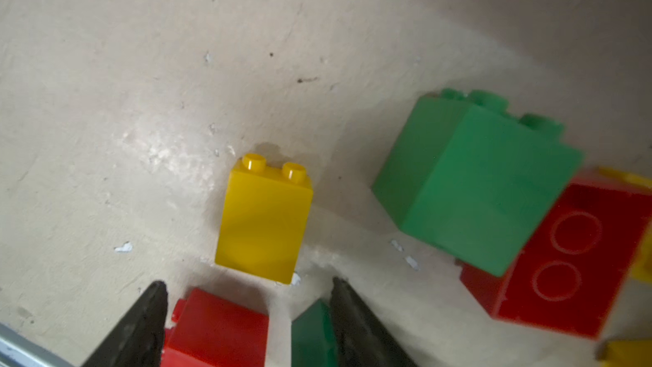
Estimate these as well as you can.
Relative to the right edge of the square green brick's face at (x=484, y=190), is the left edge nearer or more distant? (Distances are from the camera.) Nearer.
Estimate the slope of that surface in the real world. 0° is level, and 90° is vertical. 1°.
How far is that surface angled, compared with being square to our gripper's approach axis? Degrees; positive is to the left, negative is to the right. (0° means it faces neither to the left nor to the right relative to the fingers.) 10
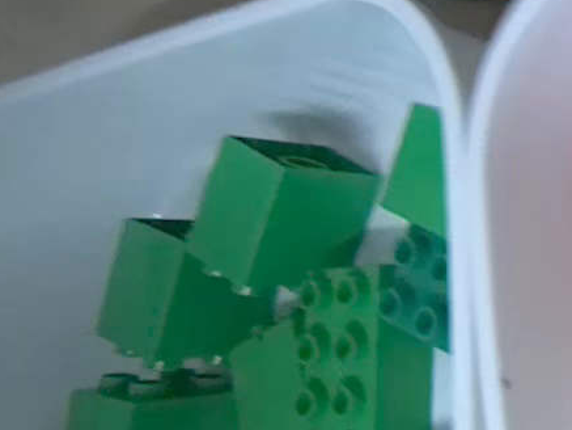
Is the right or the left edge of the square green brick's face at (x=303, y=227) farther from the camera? Right.
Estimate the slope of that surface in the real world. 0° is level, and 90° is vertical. 88°.
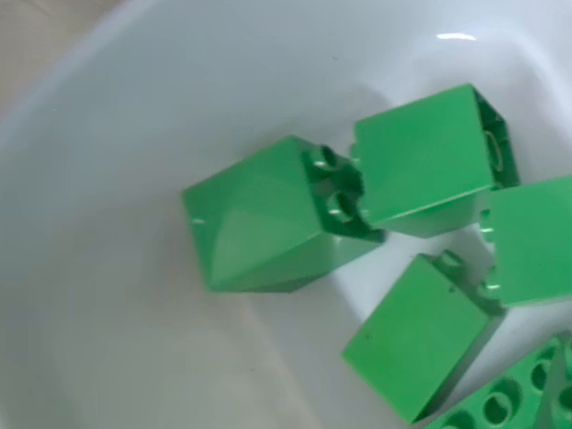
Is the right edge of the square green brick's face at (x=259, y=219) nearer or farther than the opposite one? Nearer.
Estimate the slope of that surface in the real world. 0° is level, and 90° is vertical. 4°.
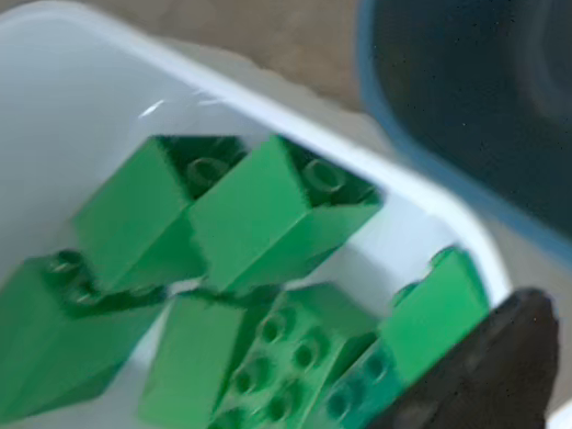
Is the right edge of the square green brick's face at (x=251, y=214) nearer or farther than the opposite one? Nearer.
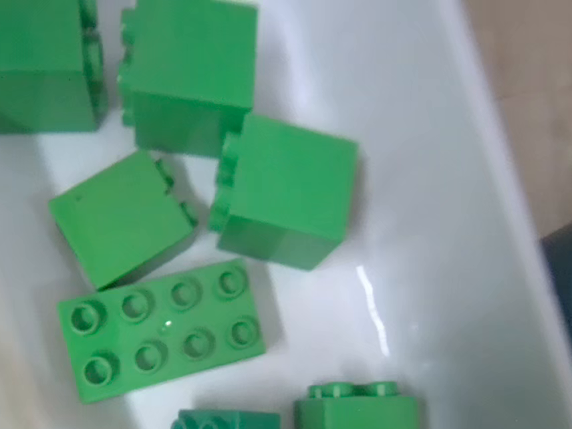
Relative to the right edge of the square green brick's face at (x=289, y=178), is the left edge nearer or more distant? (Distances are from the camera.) Nearer.
